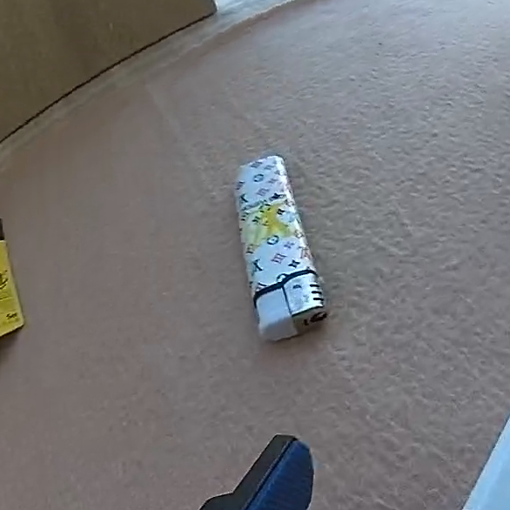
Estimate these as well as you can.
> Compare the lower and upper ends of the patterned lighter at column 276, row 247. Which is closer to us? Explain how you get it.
Ends: lower column 297, row 336; upper column 259, row 157
Axis, upper to lower (right, down, forward): [0.14, 0.72, -0.68]
Result: lower
